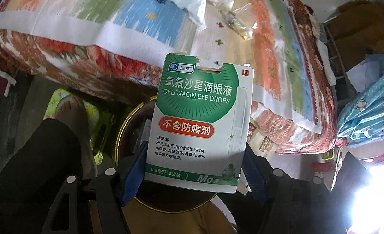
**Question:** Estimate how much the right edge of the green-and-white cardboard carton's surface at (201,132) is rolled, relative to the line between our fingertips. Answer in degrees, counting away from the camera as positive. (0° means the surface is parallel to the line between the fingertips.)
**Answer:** -2

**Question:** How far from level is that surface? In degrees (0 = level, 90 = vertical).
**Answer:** 29 degrees.

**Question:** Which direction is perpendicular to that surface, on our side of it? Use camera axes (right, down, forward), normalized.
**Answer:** (-0.04, -0.07, -1.00)

